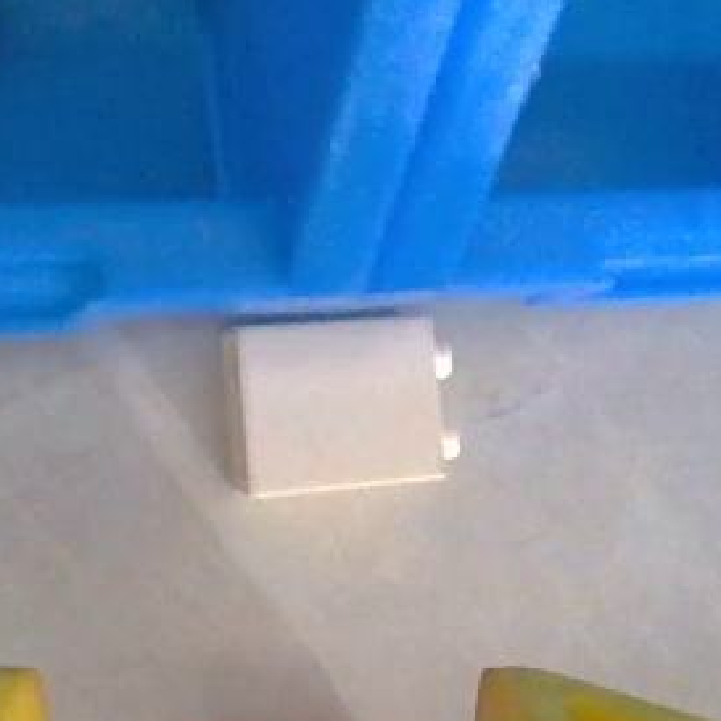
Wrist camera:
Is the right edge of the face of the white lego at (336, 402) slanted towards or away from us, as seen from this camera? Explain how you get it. Normal (right, down, forward): (0.32, -0.03, -0.95)
Result: Away
